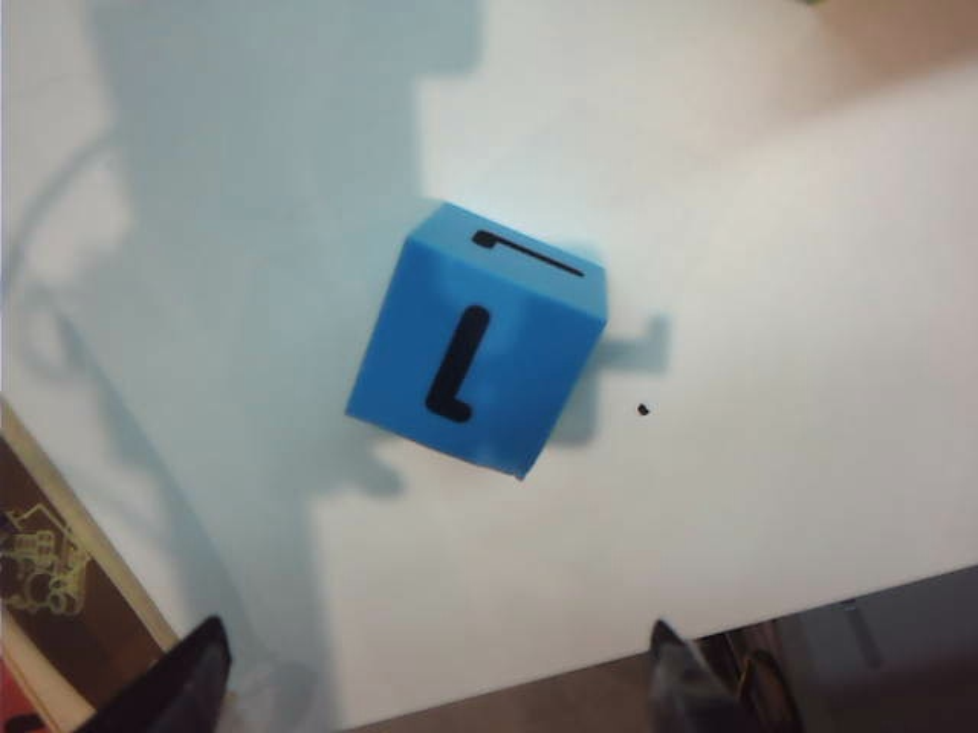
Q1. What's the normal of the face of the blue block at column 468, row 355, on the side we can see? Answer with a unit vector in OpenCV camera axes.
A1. (-0.08, 0.42, -0.90)

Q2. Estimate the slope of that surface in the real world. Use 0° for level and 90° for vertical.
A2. 4°

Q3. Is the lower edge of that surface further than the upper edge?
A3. yes

